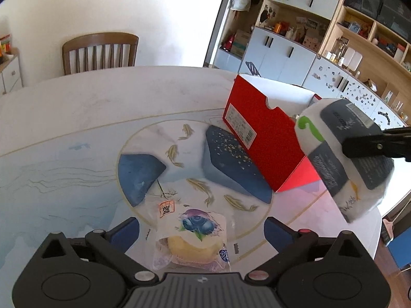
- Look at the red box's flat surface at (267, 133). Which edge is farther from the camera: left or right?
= Left
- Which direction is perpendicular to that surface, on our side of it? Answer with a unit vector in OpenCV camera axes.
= [-0.89, 0.08, -0.45]
